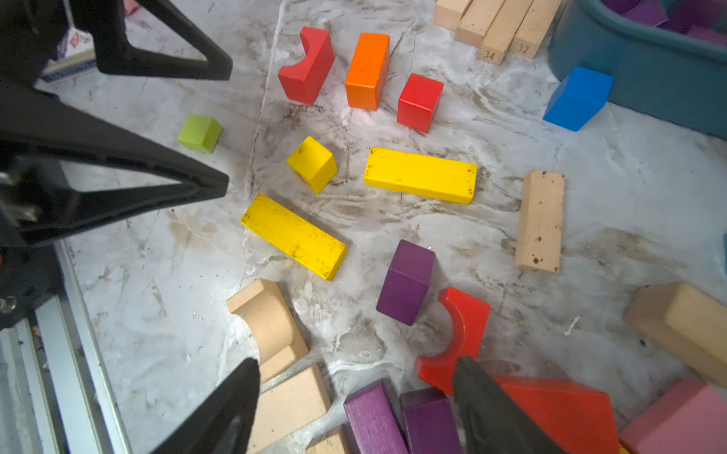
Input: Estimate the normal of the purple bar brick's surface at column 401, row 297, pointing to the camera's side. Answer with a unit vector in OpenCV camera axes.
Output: (-0.32, 0.42, -0.85)
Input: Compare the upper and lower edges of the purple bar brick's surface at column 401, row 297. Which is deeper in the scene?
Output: the lower edge
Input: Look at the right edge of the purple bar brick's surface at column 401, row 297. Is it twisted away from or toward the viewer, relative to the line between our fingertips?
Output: toward
